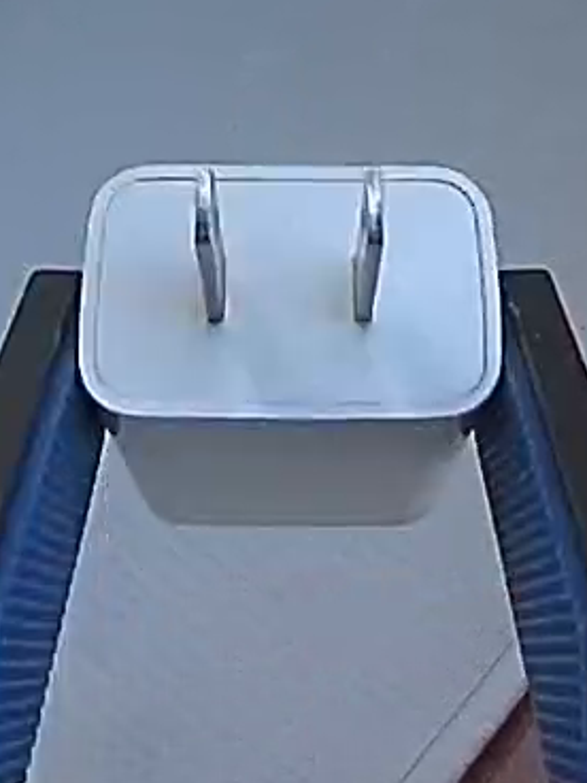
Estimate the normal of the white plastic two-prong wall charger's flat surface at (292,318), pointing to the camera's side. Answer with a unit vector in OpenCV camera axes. x=-0.01, y=-0.27, z=-0.96
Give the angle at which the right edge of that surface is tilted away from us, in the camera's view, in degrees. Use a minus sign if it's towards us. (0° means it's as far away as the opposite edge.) -1
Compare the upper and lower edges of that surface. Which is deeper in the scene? The upper edge
